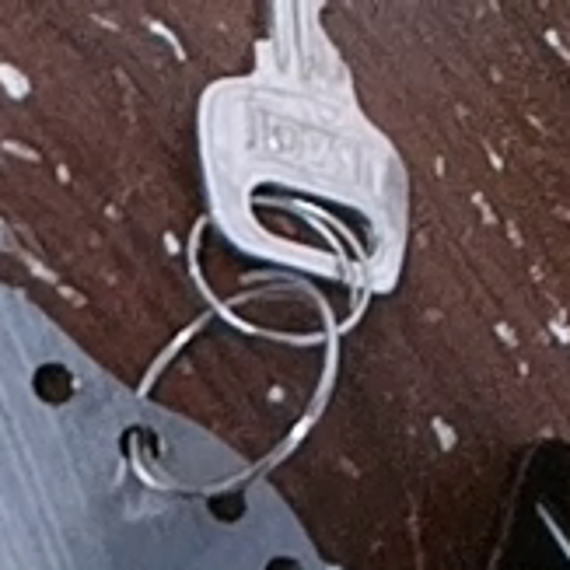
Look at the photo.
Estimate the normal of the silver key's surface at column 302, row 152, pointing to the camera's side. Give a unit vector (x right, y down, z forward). x=0.47, y=-0.30, z=-0.83
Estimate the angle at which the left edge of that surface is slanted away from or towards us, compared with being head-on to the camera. towards by 31°
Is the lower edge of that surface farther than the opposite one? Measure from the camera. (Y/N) N
